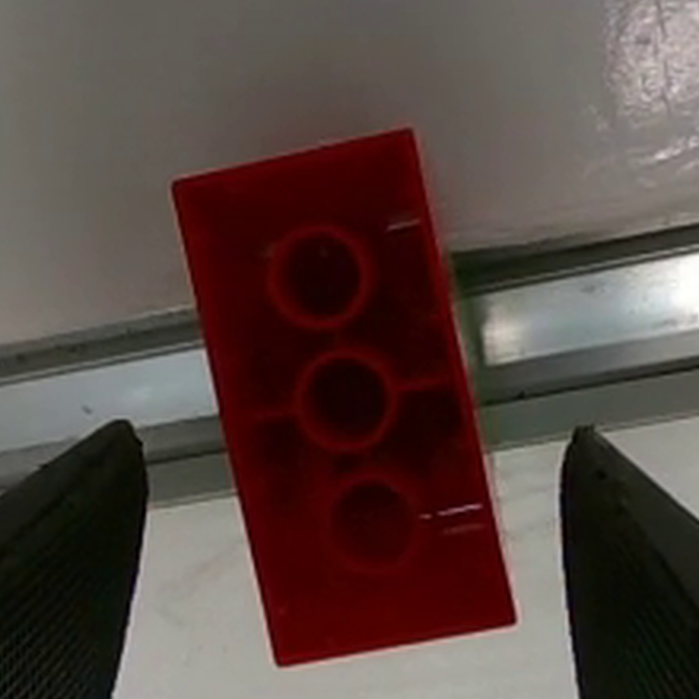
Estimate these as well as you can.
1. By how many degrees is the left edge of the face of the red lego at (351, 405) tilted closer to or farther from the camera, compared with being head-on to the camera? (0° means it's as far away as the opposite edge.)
5 degrees farther from the camera.
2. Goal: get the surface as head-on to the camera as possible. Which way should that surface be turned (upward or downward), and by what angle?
Turn it 7 degrees upward.
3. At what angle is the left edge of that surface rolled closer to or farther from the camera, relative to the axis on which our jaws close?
3 degrees farther from the camera.
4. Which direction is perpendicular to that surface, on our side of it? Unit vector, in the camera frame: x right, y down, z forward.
[-0.09, 0.08, -0.99]
